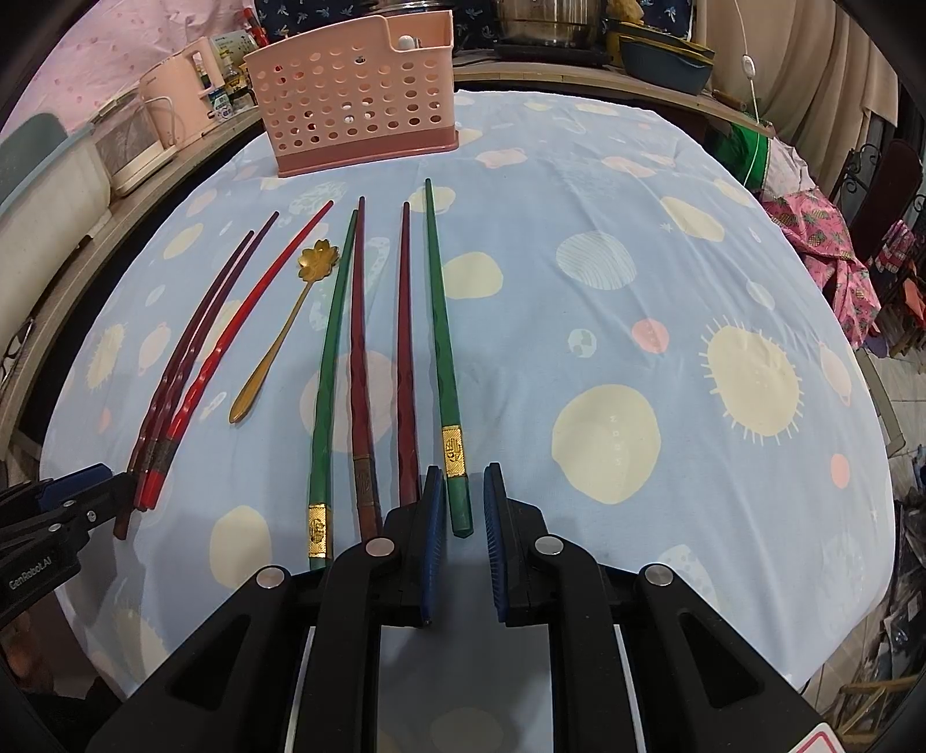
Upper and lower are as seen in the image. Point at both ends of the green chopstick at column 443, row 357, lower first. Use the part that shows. column 463, row 537 and column 427, row 178
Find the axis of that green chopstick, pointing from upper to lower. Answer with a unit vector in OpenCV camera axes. x=0.11, y=0.83, z=-0.55
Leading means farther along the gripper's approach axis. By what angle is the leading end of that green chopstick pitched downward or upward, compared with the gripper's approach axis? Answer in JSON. {"direction": "up", "degrees": 44}
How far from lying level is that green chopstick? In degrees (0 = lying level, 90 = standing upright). 0 deg
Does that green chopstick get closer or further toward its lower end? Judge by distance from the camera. Closer
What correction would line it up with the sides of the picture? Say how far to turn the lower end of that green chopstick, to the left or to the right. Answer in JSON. {"turn": "left", "degrees": 6}
